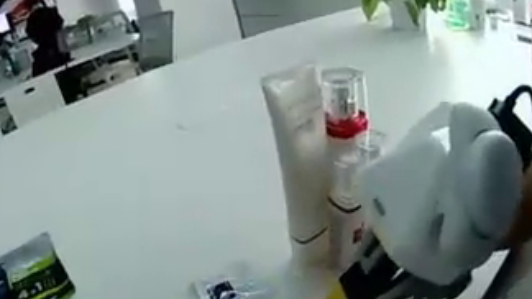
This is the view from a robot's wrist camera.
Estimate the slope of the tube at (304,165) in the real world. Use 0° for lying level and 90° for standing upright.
86°.

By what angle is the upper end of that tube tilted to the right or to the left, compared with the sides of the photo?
To the left by 6°.

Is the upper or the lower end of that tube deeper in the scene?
The lower end.

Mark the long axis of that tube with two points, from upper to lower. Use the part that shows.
(289,67) and (311,263)

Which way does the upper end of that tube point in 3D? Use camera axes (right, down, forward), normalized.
(-0.16, -0.89, -0.42)

